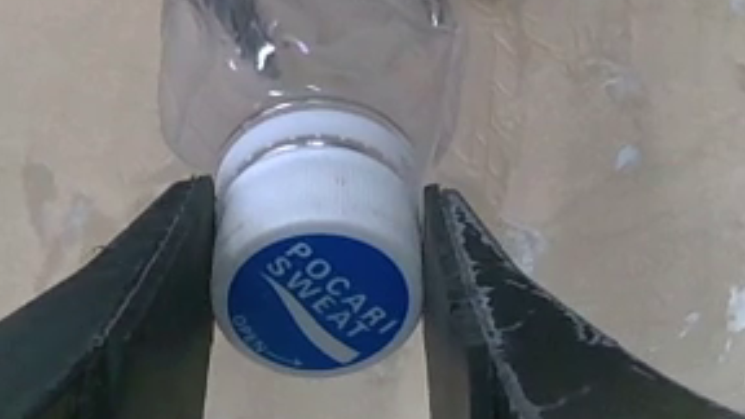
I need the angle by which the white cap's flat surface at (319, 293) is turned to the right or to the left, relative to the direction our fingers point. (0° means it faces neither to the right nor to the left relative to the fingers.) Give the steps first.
Normal (right, down, forward): [0.05, 0.54, -0.84]
Fingers: [-0.01, -0.84, 0.54]
Result: Right by 3 deg.
